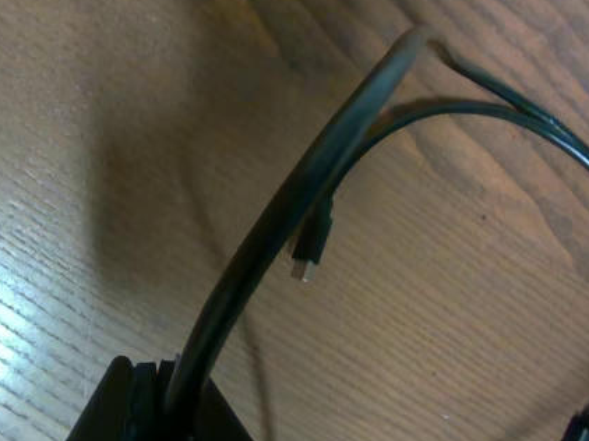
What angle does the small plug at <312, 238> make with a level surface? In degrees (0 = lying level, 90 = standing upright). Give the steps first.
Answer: Ends: lower <298, 279>; upper <327, 196>
Axis, upper to lower (right, down, forward): (-0.31, 0.95, -0.04)
Up: (0.42, 0.10, -0.90)
Result: 0 degrees
